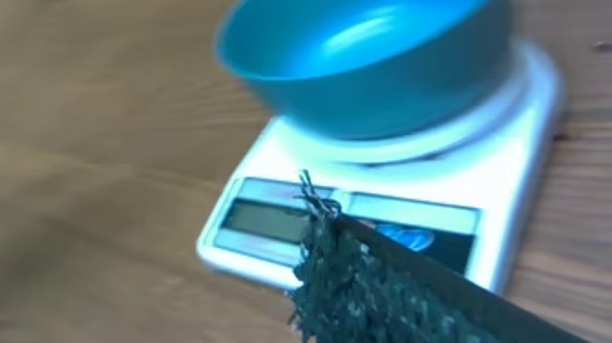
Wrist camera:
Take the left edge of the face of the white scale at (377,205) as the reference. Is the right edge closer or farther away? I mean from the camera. Closer.
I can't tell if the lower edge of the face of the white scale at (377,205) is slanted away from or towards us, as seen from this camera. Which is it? Towards us.
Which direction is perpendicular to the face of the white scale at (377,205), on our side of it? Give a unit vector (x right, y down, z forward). (-0.38, -0.63, -0.67)
